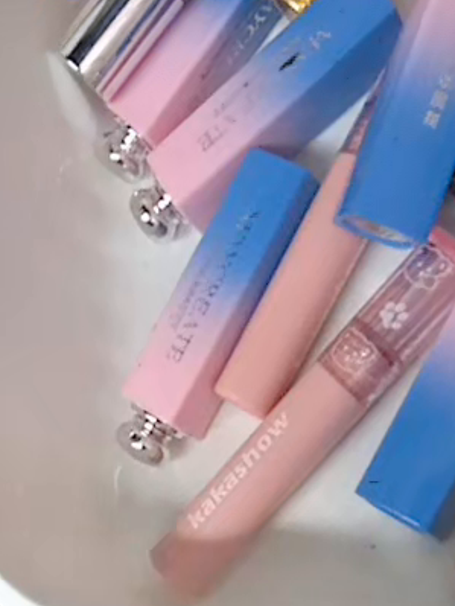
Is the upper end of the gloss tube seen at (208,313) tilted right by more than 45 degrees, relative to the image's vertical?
Nope
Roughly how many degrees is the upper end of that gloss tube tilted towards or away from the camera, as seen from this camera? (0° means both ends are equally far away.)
3 degrees away
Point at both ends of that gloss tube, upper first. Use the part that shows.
(285,156) and (136,458)
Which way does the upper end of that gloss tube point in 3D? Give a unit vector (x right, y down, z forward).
[0.47, -0.88, 0.07]
